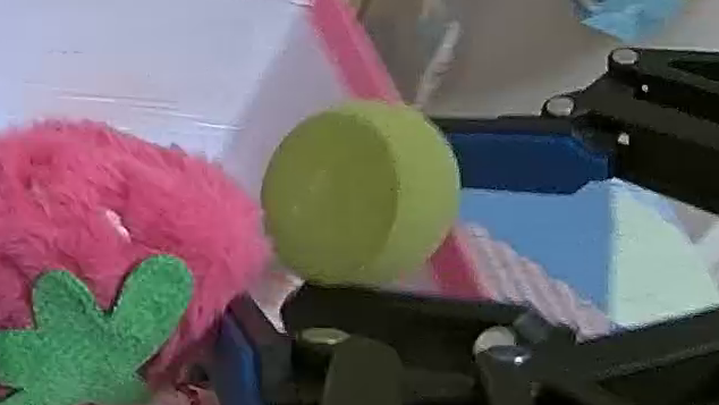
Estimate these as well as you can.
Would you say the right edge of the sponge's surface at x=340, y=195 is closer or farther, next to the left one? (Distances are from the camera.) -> Closer.
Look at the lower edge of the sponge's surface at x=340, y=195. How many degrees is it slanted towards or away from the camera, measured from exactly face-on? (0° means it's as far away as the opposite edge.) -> Towards by 6 degrees.
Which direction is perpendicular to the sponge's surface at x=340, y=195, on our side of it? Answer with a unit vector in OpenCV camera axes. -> [-0.43, -0.09, -0.90]
